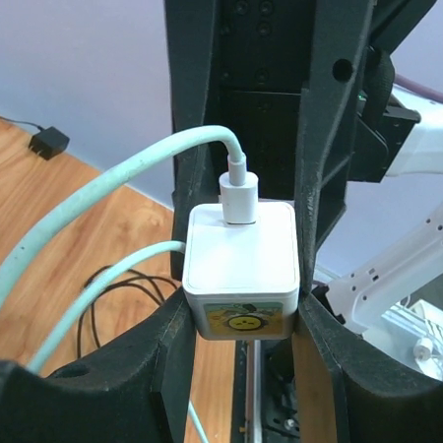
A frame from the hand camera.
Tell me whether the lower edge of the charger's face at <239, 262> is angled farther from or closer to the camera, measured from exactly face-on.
Closer

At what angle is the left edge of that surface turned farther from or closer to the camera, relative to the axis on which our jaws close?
2 deg farther

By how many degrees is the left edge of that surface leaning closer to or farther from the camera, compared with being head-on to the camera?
3 deg farther

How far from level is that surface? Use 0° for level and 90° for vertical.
39 deg

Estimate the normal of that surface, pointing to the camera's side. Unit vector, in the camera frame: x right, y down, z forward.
[-0.09, -0.61, -0.79]

